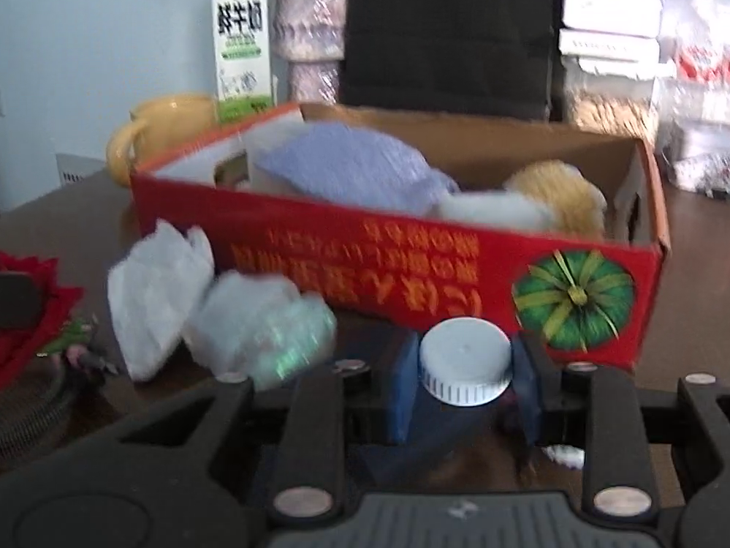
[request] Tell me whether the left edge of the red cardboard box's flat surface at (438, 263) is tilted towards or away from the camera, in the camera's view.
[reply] Away
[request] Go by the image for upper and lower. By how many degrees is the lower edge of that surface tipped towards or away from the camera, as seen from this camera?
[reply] Away by 30°
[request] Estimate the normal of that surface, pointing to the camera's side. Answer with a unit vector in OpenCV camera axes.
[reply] [-0.41, 0.48, -0.77]
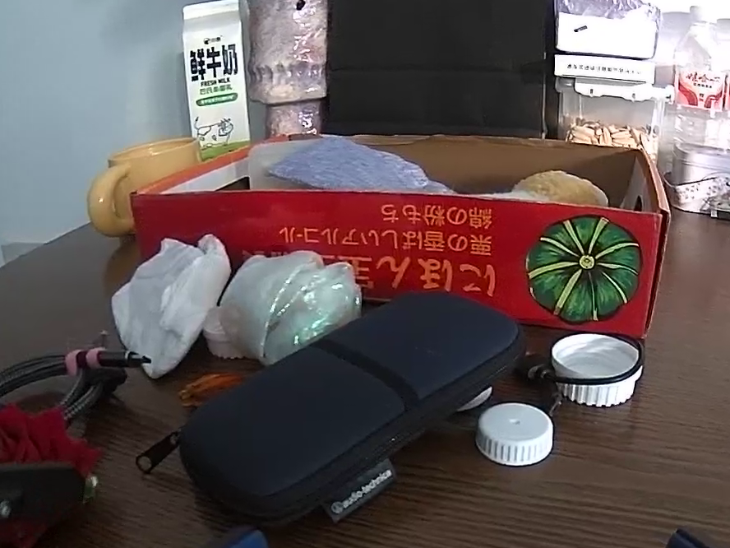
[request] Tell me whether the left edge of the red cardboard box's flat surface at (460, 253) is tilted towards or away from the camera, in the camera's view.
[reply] Away
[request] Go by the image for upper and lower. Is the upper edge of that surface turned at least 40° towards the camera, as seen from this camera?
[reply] No
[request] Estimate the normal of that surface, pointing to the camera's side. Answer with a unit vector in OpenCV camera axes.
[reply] [-0.35, 0.38, -0.86]
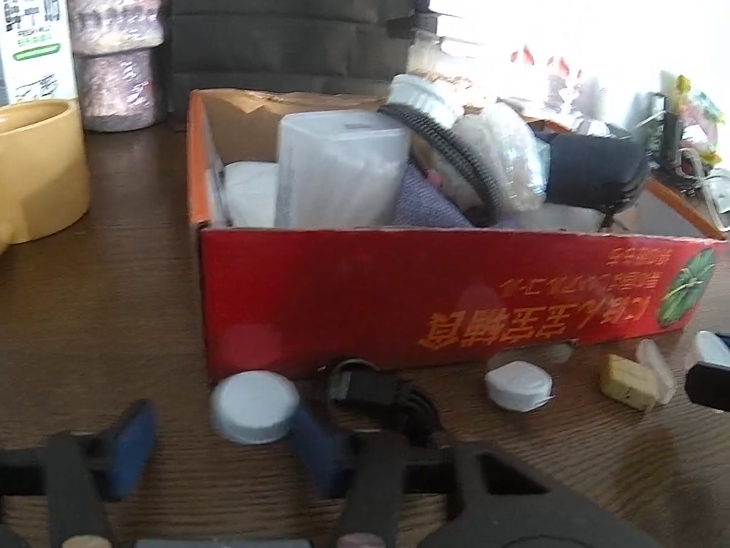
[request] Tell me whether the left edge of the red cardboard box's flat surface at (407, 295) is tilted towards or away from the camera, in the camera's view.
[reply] Towards
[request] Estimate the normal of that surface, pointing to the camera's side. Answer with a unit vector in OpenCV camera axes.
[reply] [0.29, 0.59, -0.76]
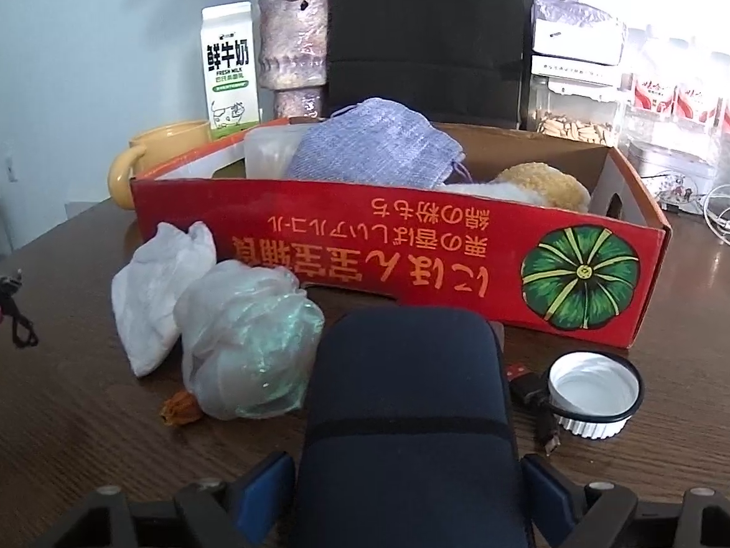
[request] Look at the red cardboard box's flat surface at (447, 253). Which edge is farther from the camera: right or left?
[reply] Left
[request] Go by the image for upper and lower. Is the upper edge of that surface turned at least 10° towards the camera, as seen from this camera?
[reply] Yes
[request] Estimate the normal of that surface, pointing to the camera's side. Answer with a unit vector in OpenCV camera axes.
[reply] [-0.35, 0.47, -0.81]
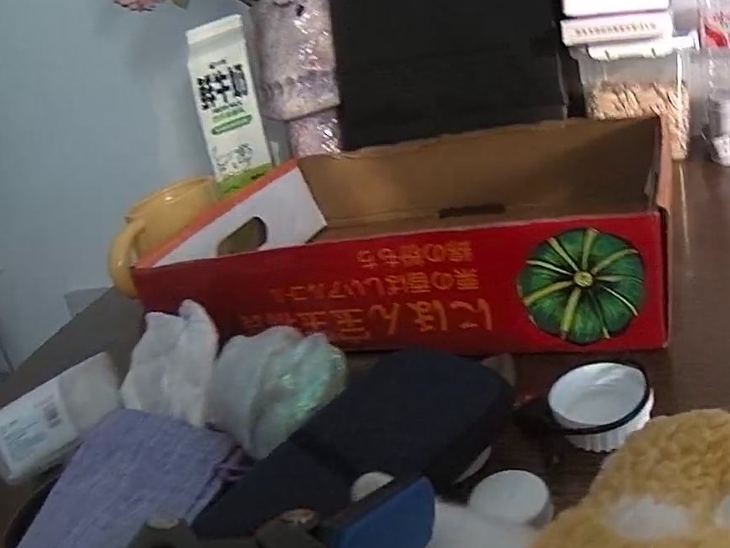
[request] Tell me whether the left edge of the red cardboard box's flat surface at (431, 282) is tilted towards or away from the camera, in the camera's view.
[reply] Away
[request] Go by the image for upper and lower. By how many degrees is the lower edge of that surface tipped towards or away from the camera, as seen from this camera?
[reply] Away by 30°
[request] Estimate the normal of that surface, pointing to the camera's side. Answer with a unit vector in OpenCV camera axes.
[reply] [-0.39, 0.47, -0.79]
